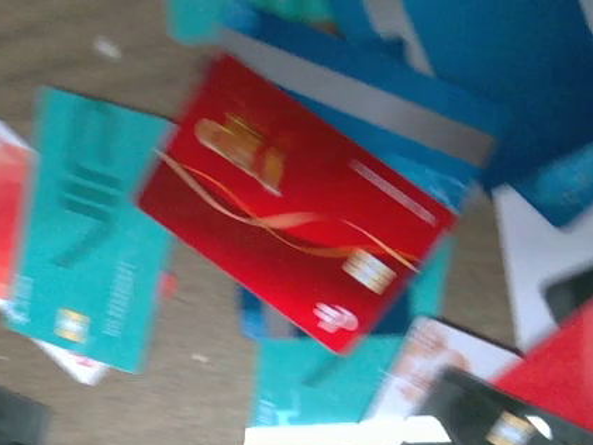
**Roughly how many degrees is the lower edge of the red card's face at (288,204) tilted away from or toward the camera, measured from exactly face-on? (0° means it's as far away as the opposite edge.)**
1° away

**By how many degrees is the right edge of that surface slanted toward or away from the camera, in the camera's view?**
6° toward

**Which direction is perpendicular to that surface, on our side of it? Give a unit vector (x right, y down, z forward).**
(-0.09, 0.05, -1.00)

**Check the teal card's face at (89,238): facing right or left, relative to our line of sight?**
left

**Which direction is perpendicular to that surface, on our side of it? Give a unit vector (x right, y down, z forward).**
(-0.10, 0.06, -0.99)

